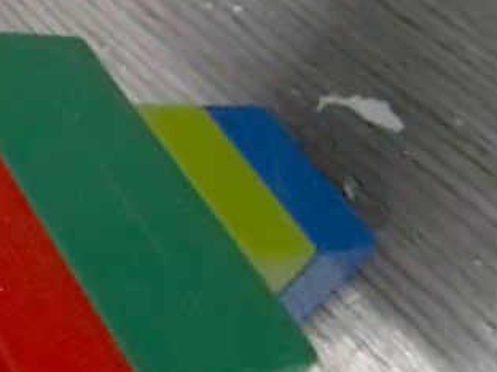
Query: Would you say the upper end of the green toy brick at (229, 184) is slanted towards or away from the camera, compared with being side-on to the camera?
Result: Away from the camera.
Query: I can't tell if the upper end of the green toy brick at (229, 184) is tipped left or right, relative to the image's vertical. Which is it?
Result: Left.
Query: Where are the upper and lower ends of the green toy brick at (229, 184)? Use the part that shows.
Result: (161, 94) and (301, 279)
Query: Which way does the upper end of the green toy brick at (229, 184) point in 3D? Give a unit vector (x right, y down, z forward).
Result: [-0.60, -0.77, 0.22]
